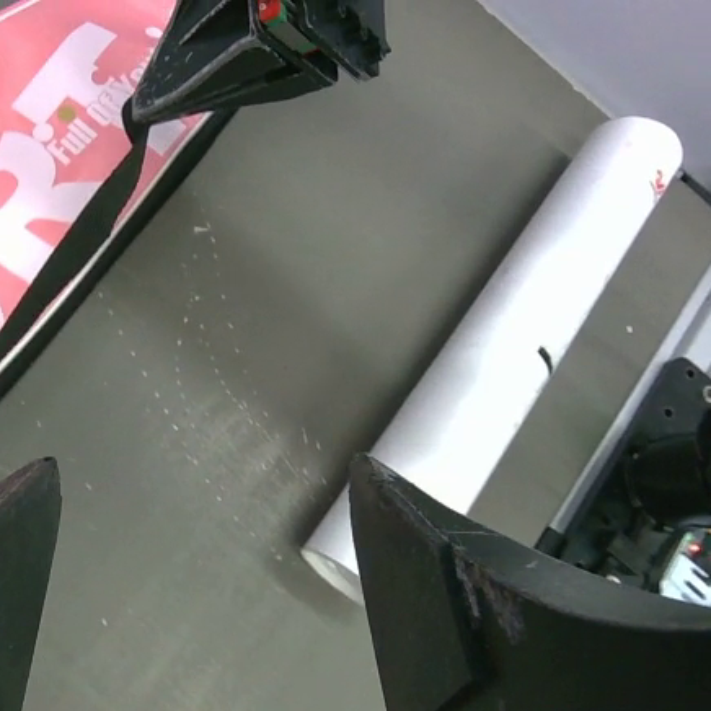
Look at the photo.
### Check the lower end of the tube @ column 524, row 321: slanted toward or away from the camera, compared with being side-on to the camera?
toward the camera

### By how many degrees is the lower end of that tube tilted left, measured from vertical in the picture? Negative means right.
32

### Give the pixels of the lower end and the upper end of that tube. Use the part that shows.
column 420, row 489 and column 648, row 119

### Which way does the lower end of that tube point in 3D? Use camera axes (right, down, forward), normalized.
(-0.50, 0.73, -0.46)

